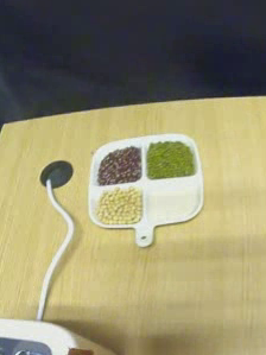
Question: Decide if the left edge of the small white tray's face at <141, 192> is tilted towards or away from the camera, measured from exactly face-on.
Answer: Away

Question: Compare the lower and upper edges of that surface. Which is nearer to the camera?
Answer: Lower

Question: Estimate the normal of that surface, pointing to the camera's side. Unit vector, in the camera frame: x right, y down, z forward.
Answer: x=-0.23, y=-0.59, z=-0.77

